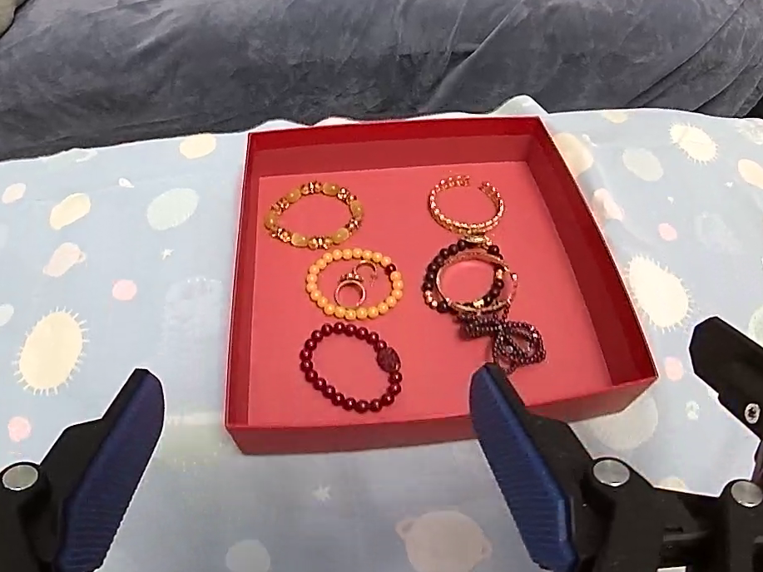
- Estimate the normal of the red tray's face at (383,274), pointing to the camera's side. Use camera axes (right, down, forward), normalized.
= x=0.04, y=-0.57, z=-0.82
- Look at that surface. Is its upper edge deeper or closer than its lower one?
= deeper
